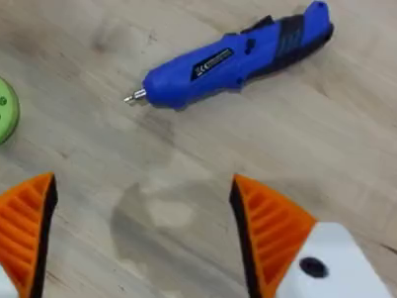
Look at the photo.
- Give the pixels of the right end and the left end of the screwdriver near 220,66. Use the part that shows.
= 332,23 and 125,102
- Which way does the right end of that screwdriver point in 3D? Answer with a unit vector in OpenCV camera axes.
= (0.93, -0.34, 0.13)
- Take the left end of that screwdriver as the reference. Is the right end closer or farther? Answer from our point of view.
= farther
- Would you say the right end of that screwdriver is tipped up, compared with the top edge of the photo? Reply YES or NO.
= YES
